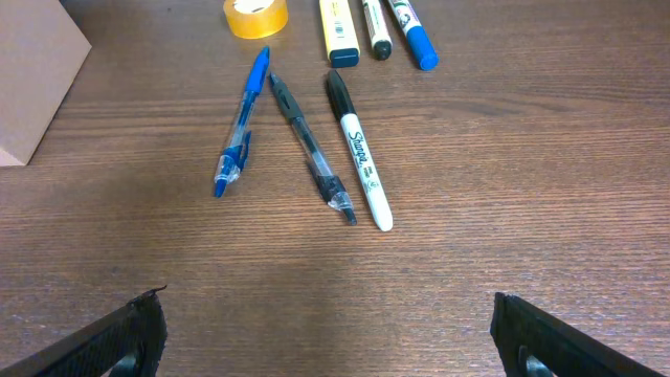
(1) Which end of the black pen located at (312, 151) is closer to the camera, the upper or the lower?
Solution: Lower
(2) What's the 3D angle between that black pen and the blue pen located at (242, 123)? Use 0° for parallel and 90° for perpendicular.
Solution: 29°
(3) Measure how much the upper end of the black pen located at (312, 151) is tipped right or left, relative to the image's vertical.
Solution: Left by 27°
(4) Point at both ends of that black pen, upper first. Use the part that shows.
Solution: (271, 72) and (351, 226)
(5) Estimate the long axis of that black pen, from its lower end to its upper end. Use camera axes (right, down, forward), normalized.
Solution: (-0.41, -0.78, 0.48)
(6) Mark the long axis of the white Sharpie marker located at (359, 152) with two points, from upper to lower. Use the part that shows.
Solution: (330, 71) and (388, 231)
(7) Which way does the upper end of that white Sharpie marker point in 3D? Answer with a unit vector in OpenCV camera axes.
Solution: (-0.25, -0.84, 0.49)
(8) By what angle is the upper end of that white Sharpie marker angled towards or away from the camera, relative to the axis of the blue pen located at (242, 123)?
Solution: Towards by 2°
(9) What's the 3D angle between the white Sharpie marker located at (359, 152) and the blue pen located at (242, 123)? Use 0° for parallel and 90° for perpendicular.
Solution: 19°
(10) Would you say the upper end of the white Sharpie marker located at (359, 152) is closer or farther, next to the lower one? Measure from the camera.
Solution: Farther
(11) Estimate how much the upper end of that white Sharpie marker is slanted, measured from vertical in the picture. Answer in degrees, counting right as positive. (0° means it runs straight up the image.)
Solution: -20
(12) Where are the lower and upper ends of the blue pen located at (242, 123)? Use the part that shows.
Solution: (221, 198) and (264, 46)
